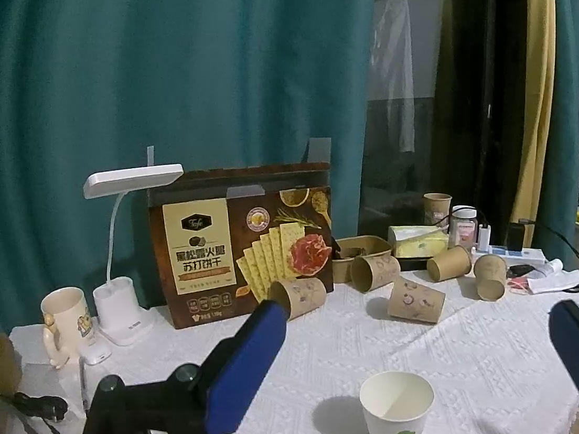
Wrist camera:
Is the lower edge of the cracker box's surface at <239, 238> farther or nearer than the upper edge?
Farther
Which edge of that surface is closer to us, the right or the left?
Left
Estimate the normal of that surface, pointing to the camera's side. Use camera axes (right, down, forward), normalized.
x=0.36, y=0.22, z=-0.91
